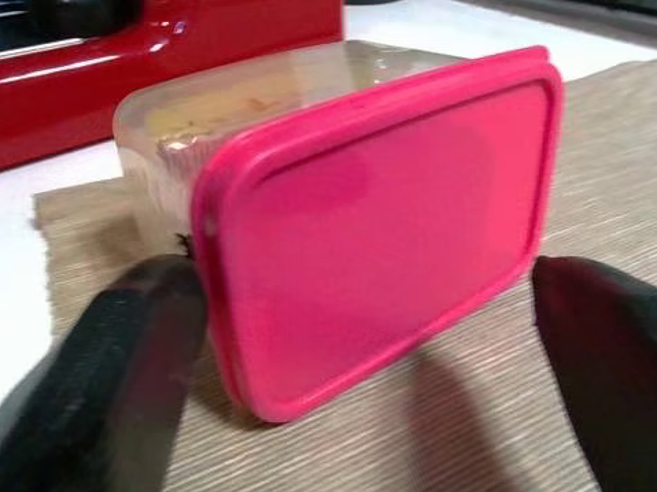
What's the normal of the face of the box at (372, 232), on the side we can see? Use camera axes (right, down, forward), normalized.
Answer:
(0.59, 0.37, -0.72)
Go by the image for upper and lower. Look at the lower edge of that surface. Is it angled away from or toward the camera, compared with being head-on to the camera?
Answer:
Away from the camera
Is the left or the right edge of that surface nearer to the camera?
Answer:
The left edge
